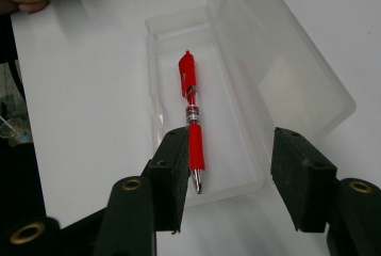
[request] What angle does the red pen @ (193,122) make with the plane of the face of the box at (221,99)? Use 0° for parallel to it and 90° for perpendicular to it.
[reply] 0 degrees
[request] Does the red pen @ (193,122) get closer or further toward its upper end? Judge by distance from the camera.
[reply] further
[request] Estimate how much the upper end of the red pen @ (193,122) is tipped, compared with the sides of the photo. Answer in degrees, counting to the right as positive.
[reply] -5
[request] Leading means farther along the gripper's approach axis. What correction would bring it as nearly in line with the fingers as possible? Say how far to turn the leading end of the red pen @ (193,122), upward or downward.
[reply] turn it 40 degrees downward
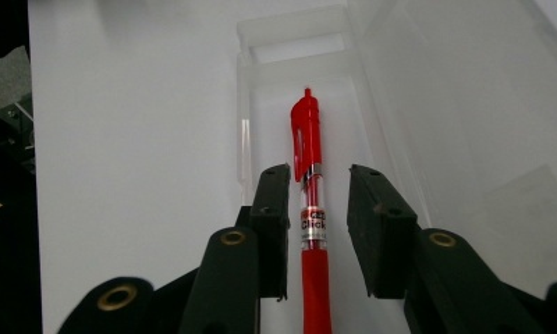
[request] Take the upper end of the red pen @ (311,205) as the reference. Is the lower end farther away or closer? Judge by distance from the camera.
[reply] closer
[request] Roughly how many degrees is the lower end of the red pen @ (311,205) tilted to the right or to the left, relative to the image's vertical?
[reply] 4 degrees to the right
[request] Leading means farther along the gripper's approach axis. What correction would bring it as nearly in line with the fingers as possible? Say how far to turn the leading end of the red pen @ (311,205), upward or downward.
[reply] turn it 44 degrees downward
